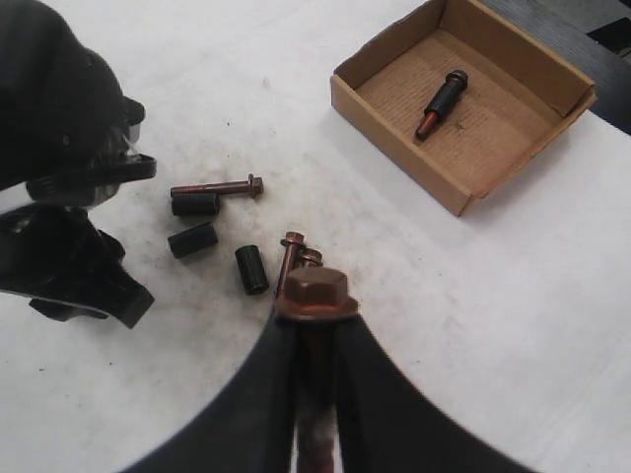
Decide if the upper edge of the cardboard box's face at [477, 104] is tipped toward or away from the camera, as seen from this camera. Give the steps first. Normal (right, down, forward): [0.00, -0.37, -0.93]
Result: Away from the camera
